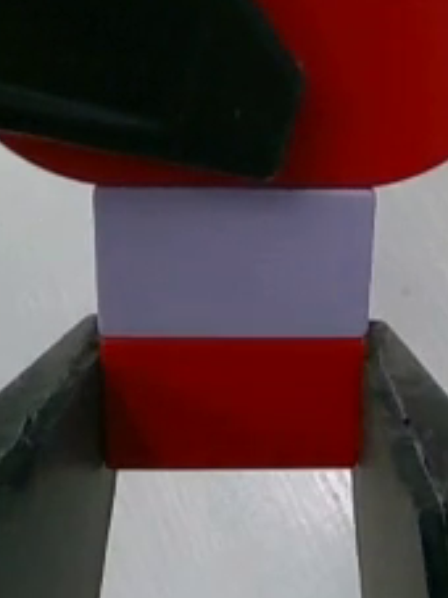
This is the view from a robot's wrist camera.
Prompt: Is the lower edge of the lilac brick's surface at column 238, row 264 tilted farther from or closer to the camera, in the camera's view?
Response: Farther from the camera

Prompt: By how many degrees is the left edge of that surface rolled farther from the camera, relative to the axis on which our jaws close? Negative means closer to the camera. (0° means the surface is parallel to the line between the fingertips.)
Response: -1

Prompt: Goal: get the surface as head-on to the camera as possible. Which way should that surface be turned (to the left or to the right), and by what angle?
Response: Turn it to the right by 2°

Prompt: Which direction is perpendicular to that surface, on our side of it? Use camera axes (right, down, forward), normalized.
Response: x=-0.04, y=0.44, z=-0.90

